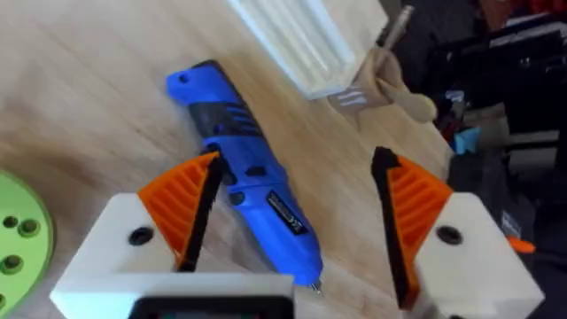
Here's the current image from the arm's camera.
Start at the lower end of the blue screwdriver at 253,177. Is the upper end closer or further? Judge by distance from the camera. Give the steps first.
Ends: upper 193,63; lower 314,292
Axis, lower to upper (right, down, forward): [-0.45, -0.88, -0.16]
Result: Closer

